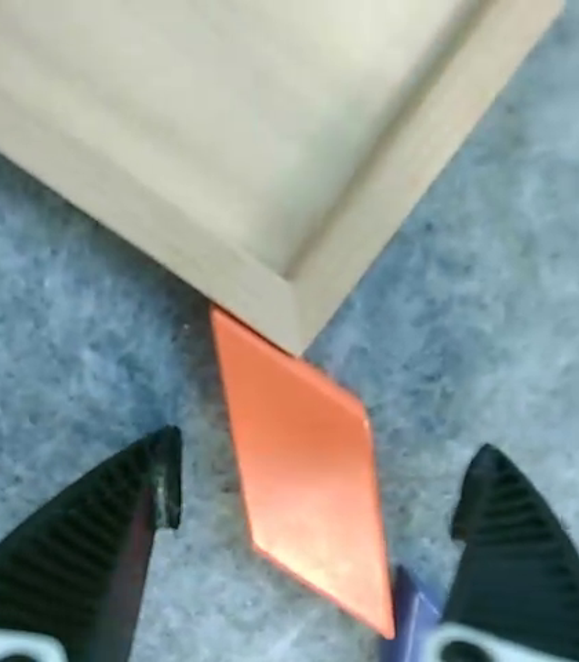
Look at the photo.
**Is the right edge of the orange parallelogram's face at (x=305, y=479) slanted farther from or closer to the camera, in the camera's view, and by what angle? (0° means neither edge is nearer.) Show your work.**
Normal (right, down, forward): x=0.14, y=0.20, z=-0.97
Result: 10° farther

